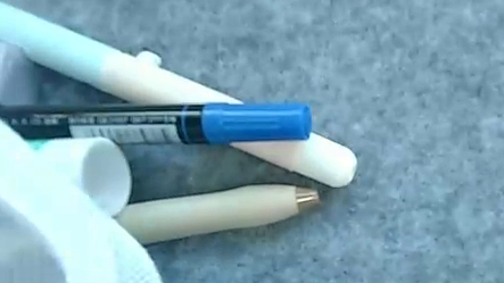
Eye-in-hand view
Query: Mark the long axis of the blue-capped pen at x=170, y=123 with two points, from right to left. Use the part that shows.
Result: x=310, y=124 and x=1, y=123
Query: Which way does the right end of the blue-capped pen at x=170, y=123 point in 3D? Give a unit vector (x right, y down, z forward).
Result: x=0.95, y=-0.01, z=-0.32
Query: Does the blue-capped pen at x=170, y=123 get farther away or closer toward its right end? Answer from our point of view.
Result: closer
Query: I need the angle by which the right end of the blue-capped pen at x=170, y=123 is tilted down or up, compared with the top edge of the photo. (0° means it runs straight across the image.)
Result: 0°
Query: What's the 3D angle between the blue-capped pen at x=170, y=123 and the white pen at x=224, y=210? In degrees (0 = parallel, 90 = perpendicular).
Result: 12°
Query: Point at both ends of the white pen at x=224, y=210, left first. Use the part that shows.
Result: x=119, y=228 and x=318, y=195
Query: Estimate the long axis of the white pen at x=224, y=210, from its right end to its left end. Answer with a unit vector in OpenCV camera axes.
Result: x=-0.96, y=0.18, z=0.20
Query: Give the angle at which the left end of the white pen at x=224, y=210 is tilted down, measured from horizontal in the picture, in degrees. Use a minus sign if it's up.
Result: 9
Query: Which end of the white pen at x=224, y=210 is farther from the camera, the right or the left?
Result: left
